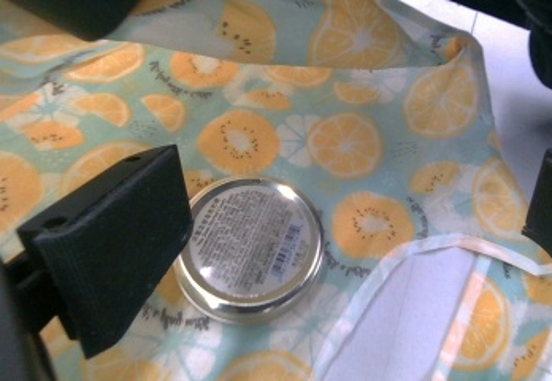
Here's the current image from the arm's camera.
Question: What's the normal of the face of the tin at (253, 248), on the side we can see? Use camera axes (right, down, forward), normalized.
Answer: [0.05, -0.50, -0.86]

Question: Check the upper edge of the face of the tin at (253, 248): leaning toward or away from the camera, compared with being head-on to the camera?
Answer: Away

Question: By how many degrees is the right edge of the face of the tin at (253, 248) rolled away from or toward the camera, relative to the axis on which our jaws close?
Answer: 11° away

